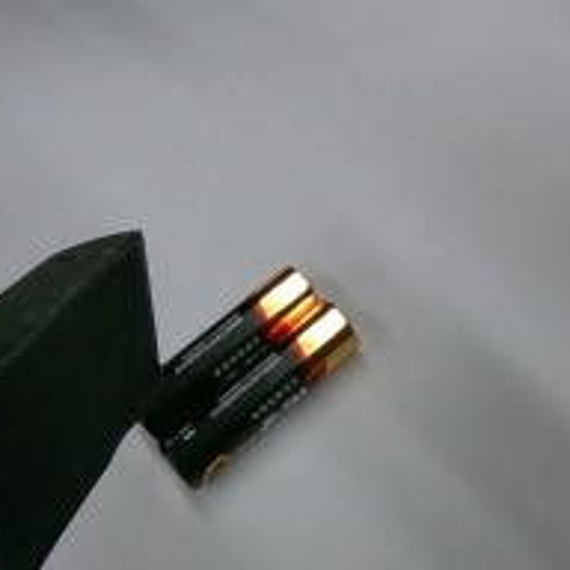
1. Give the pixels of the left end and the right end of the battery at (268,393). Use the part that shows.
(179,472) and (348,321)
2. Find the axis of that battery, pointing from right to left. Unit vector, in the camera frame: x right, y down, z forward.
x=-0.76, y=0.64, z=-0.12
